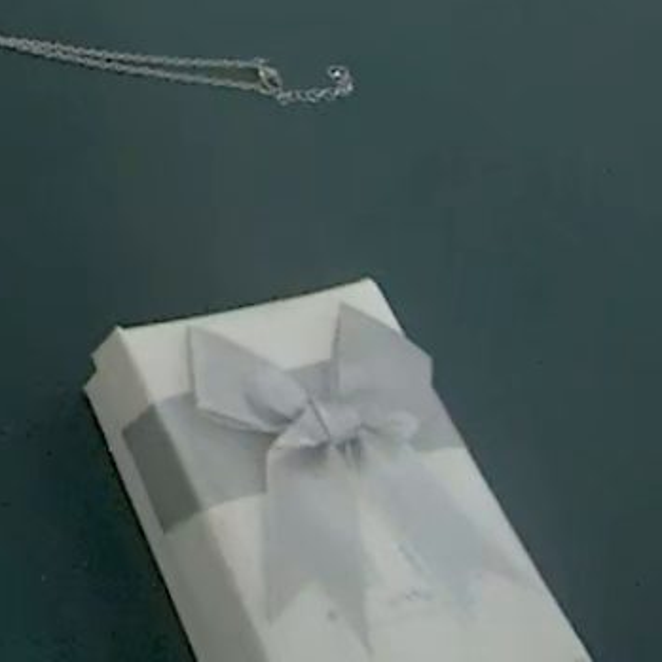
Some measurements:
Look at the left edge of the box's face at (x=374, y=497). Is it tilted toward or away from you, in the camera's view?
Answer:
toward
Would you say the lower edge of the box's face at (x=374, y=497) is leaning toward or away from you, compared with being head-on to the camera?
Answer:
toward
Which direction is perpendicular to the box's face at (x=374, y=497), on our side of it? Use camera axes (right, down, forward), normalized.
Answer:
(0.43, -0.35, -0.83)
